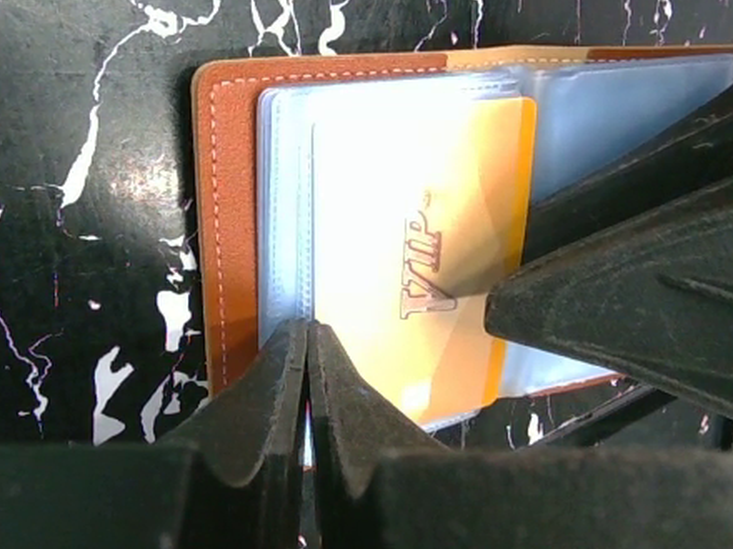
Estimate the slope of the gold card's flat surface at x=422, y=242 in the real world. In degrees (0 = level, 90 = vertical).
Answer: 11°
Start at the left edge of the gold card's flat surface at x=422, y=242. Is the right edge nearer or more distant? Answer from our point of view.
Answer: more distant
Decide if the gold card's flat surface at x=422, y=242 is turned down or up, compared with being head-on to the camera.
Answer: down
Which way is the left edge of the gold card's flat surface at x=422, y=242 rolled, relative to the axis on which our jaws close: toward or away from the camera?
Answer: toward
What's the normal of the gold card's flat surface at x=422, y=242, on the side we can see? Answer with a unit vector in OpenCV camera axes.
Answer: x=0.41, y=0.37, z=-0.84
